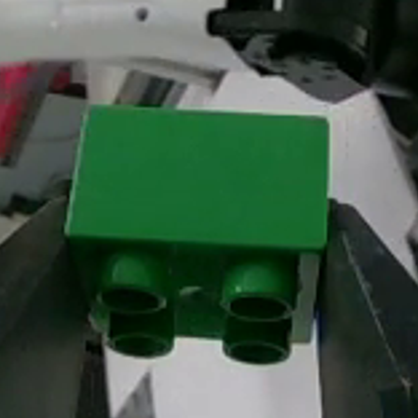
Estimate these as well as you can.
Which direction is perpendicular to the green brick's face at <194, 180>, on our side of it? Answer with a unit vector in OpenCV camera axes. [-0.05, -0.33, -0.94]
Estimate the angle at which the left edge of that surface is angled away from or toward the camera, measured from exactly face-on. Away from the camera by 4°
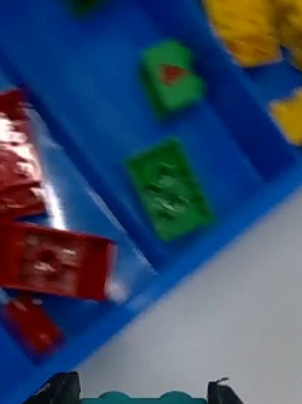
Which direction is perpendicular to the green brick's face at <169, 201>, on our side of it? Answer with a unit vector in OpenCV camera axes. [0.07, -0.14, -0.99]
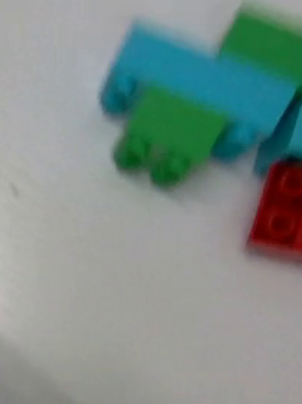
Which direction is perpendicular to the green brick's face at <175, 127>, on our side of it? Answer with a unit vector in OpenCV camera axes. [0.18, -0.14, -0.97]
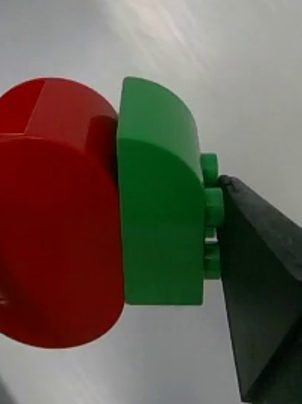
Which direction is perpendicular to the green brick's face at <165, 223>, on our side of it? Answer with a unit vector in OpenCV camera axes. [0.01, 0.54, -0.84]
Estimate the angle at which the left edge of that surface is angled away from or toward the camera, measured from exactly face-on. Toward the camera by 2°
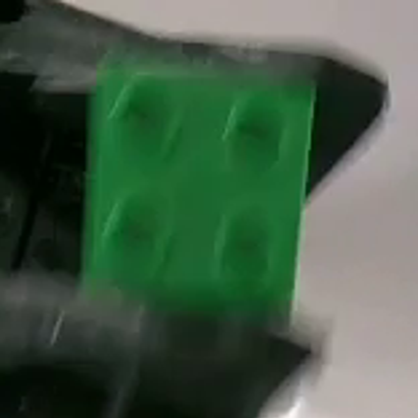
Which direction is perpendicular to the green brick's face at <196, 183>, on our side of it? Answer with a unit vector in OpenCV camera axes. [0.02, -0.22, -0.97]
